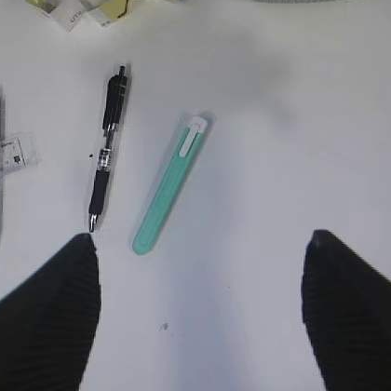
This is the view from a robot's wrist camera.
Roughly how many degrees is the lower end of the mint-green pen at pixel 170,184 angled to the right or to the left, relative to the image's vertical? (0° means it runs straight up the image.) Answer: 25 deg left
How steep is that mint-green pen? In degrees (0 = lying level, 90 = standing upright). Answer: 3 deg
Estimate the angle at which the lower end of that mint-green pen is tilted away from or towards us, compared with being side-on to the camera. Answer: 8 deg away
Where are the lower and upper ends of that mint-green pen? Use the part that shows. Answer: 138,254 and 201,117
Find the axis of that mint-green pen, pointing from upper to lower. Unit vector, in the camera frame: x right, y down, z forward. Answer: x=-0.42, y=0.90, z=0.14
